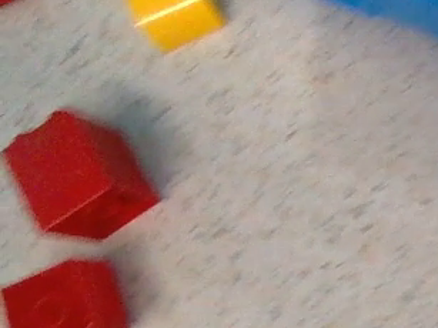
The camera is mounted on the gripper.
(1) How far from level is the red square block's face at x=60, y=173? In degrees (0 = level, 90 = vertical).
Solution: 0°
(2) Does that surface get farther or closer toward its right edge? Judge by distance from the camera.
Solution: closer
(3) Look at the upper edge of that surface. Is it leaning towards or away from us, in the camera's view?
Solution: away
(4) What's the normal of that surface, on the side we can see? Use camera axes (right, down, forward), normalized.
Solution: [-0.45, -0.23, -0.86]
